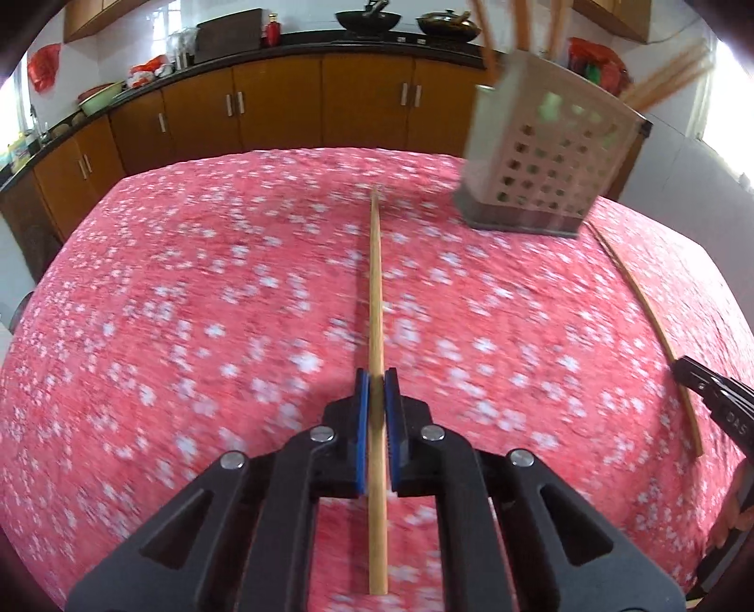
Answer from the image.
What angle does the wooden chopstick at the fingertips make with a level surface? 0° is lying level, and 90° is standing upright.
0 degrees.
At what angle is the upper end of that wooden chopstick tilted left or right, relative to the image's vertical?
0 degrees.
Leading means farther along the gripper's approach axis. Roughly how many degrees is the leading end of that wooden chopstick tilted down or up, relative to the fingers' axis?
37 degrees up.
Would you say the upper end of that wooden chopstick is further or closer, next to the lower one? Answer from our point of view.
Further.
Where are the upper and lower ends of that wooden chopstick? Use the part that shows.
(375, 188) and (377, 595)
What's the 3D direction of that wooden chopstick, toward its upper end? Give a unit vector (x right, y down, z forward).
x=-0.01, y=-0.79, z=0.61
